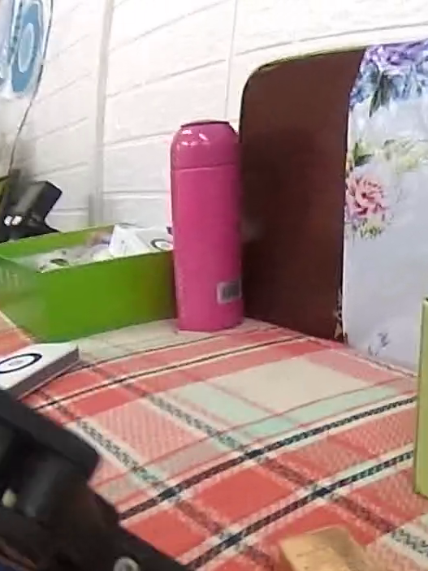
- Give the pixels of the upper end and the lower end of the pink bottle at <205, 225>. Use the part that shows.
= <207, 120> and <207, 332>
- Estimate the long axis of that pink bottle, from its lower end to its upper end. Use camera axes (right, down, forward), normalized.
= (-0.04, -0.98, -0.22)
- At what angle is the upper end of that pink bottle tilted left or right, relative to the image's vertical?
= 0°
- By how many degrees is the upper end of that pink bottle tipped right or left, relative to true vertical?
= Right by 1°
